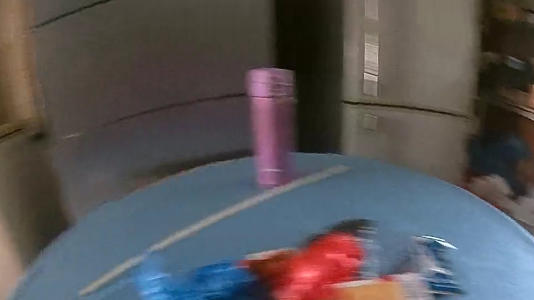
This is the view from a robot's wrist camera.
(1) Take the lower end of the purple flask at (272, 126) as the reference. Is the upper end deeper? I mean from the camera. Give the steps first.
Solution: Ends: upper (269, 67); lower (275, 187)
Axis, lower to upper (right, down, forward): (-0.07, -0.96, -0.26)
Result: no
